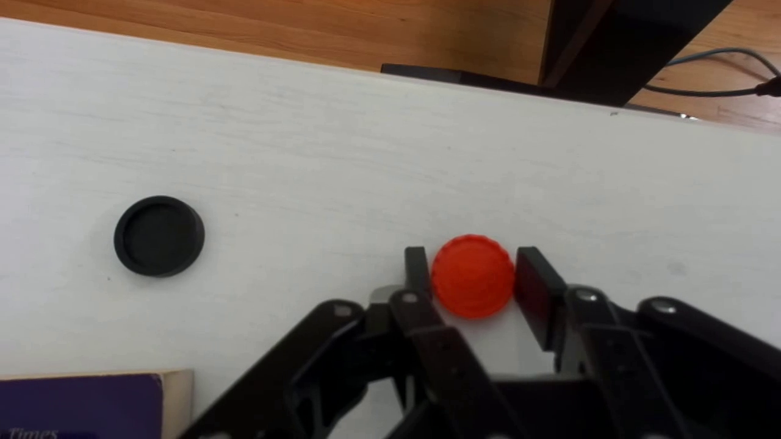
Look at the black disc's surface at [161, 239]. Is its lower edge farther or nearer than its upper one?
nearer
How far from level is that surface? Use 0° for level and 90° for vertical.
2°
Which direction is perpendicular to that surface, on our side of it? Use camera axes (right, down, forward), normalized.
[0.03, -0.22, -0.98]
